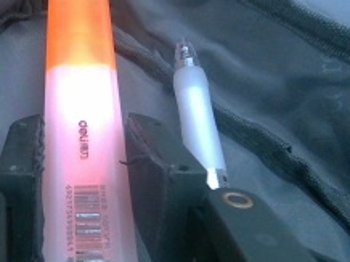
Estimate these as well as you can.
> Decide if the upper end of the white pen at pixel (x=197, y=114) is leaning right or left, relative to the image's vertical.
left
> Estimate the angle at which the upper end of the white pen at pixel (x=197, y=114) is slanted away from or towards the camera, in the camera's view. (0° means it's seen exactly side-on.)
27° away from the camera
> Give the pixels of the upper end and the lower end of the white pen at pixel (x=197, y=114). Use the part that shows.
(x=179, y=42) and (x=215, y=188)
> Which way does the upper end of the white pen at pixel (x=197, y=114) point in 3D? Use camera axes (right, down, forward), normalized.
[-0.18, -0.89, 0.41]
